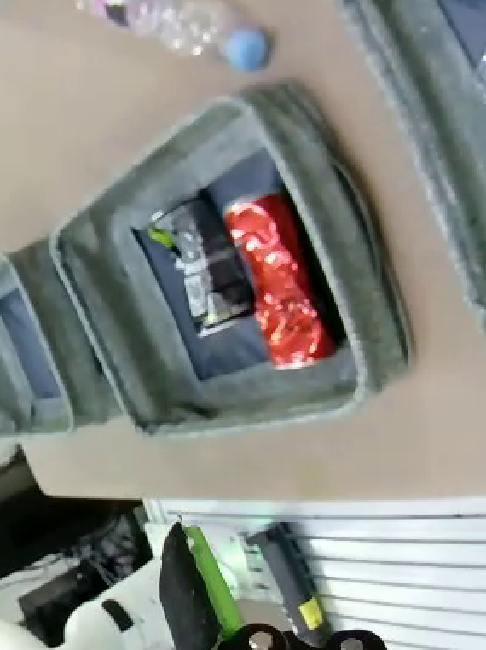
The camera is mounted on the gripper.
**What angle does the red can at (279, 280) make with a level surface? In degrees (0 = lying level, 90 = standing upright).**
1°

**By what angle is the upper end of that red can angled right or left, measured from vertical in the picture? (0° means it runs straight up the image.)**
left by 17°

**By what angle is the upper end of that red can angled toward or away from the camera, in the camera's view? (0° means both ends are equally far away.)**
toward the camera by 6°

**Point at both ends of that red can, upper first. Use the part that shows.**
(251, 196) and (303, 365)

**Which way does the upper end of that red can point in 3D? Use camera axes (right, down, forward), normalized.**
(-0.29, -0.95, -0.15)

